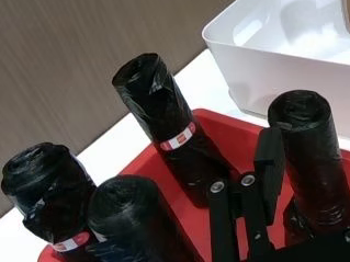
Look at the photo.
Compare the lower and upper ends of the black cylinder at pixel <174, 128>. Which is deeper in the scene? lower
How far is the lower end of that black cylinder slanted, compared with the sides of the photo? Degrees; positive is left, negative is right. -33
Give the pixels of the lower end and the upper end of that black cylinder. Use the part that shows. <218, 197> and <130, 61>
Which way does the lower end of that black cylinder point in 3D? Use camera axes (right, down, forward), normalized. x=0.47, y=0.72, z=0.51
